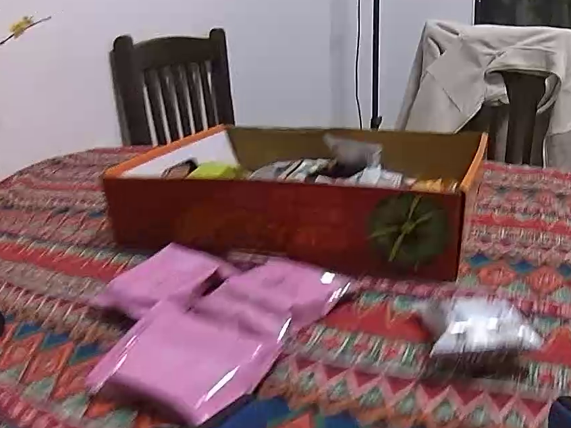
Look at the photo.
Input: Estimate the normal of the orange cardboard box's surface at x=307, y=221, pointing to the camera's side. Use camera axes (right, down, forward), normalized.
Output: [-0.41, 0.36, -0.83]
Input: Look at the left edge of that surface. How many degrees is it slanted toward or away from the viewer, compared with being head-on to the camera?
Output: Away from the viewer by 24 degrees
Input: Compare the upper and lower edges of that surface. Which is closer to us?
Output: The upper edge
